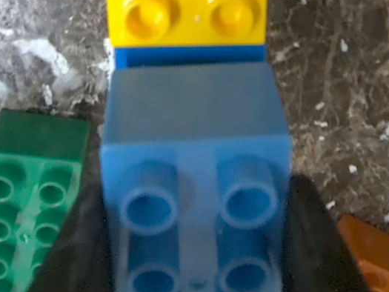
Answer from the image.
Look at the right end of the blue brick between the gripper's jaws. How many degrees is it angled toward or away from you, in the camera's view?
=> 0°
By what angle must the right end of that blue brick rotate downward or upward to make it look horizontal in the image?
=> turn it 2° downward
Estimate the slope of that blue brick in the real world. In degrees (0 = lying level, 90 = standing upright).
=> 2°
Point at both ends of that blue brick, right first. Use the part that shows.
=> (x=266, y=52) and (x=115, y=58)
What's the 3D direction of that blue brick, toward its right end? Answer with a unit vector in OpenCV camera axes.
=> x=1.00, y=-0.04, z=0.00
